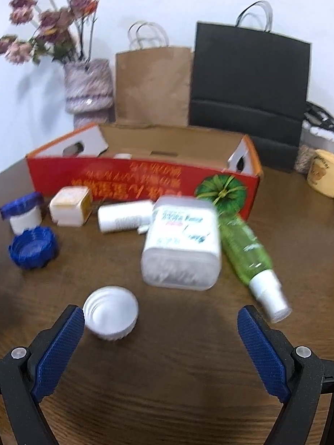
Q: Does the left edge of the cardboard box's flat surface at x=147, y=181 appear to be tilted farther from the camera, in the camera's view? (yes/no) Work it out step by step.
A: Normal (right, down, forward): (-0.24, 0.60, -0.77)
Result: yes
